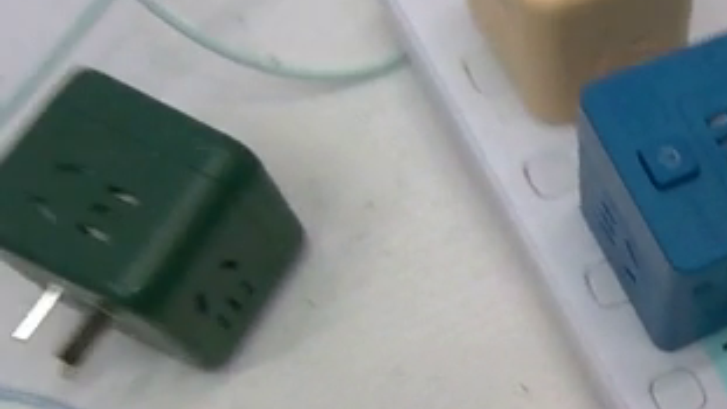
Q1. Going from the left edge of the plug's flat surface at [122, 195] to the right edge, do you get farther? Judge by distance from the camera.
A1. no

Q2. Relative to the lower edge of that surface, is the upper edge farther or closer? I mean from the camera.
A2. farther

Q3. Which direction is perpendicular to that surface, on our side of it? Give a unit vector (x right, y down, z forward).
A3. [-0.20, -0.48, -0.85]

